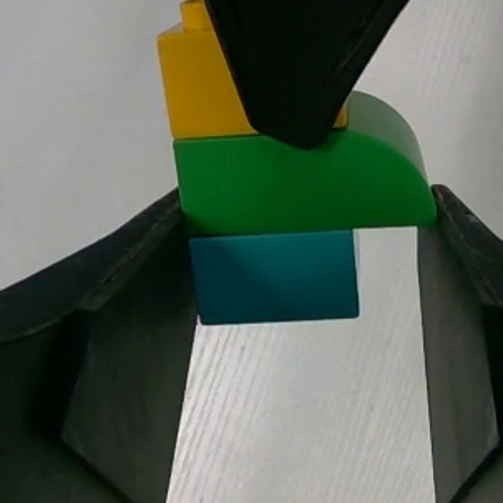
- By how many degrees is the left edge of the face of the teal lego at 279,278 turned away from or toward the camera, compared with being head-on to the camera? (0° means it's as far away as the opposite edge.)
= Away from the camera by 6°
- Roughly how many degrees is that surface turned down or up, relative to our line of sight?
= Down by 29°
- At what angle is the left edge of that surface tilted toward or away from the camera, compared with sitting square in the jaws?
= Away from the camera by 1°
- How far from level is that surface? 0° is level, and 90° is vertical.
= 31°
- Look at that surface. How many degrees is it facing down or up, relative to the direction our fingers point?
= Up by 35°
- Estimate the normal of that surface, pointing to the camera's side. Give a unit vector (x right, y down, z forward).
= [-0.13, 0.44, -0.89]
